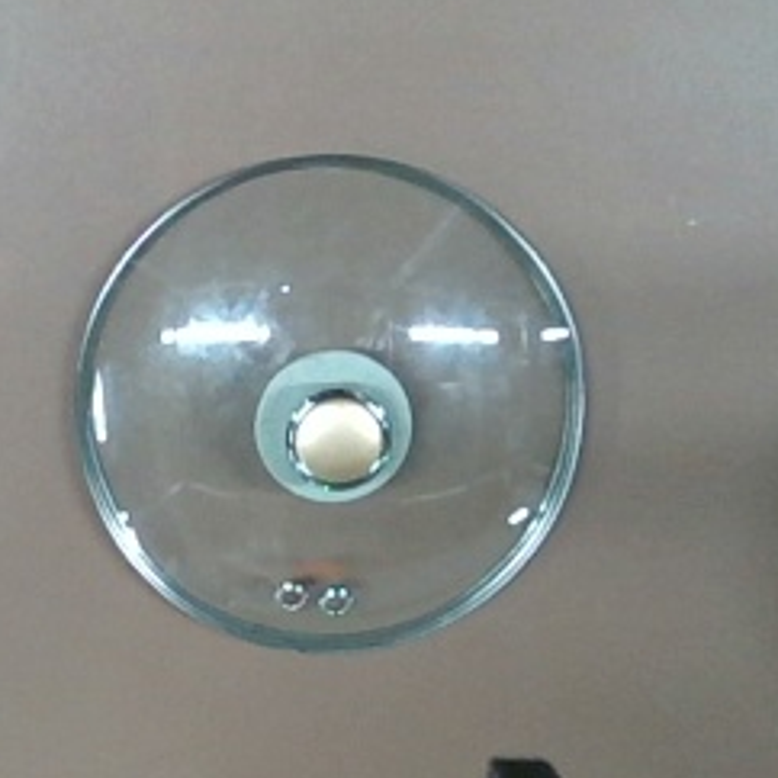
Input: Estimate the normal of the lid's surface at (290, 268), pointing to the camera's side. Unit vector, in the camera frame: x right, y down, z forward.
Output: (0.13, 0.16, -0.98)
